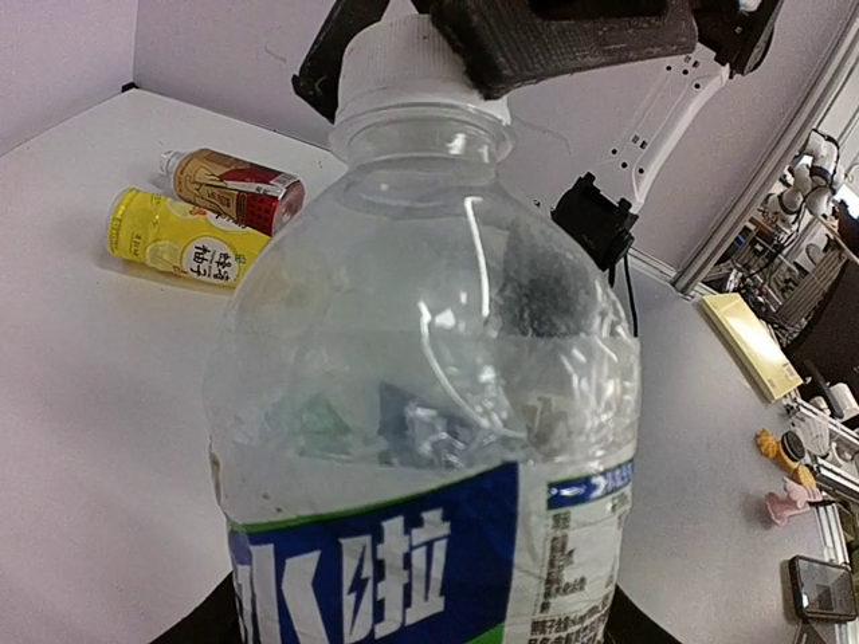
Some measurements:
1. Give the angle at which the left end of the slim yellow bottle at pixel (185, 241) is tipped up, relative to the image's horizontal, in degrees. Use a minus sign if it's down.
16
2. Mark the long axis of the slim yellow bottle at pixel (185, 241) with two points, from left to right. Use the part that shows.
(108, 219) and (261, 264)
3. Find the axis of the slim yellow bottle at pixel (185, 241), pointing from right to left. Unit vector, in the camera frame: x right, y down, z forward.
x=-0.91, y=-0.27, z=-0.32
